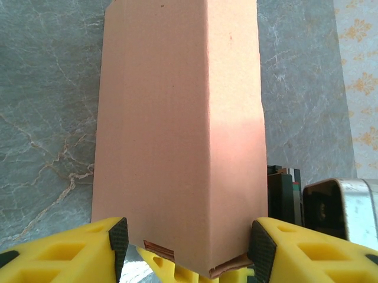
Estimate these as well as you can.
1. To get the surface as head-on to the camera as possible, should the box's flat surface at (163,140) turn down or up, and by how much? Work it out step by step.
Normal (right, down, forward): x=-0.72, y=-0.09, z=-0.69
Result: turn it 9 degrees down
